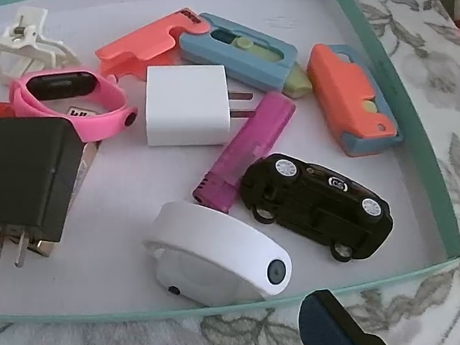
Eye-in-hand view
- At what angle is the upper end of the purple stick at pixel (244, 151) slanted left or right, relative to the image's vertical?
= 37° right
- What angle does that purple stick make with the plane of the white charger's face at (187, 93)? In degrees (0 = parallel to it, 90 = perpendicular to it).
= 1°
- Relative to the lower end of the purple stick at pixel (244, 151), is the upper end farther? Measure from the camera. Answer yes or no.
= yes
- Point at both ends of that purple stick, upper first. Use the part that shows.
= (285, 96) and (202, 206)
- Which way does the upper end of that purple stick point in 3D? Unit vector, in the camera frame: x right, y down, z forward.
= [0.55, -0.71, 0.45]
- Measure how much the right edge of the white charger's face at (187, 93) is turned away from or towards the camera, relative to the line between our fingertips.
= 5° towards the camera
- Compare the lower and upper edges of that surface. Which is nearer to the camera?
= the lower edge
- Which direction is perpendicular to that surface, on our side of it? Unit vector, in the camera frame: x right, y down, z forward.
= [0.14, -0.43, -0.89]
